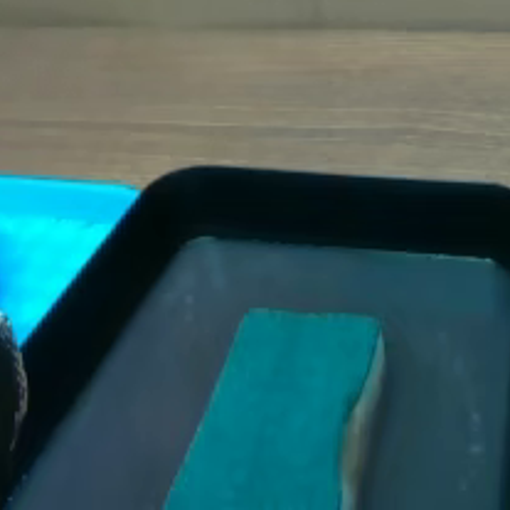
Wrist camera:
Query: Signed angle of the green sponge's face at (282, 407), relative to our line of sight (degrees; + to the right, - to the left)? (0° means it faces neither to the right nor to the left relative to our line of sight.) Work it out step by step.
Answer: Normal (right, down, forward): x=-0.14, y=-0.77, z=-0.62
Result: -10
